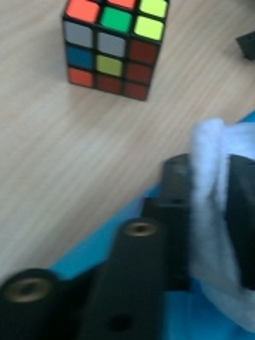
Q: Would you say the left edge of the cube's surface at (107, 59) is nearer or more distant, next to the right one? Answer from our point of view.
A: more distant
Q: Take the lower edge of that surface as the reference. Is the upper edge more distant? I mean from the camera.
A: nope
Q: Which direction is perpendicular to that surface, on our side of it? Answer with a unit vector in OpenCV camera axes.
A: (-0.18, 0.89, -0.41)
